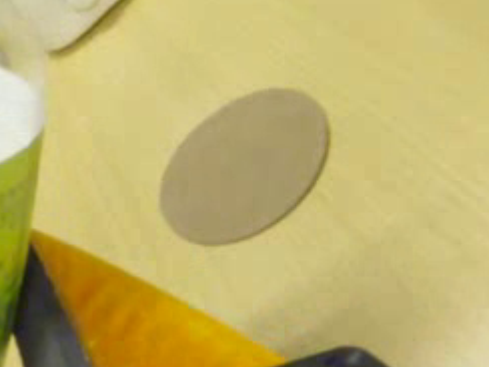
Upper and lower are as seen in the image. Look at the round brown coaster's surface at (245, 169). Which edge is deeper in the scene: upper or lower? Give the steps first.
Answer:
Normal (right, down, forward): [-0.53, -0.51, -0.68]
Result: upper
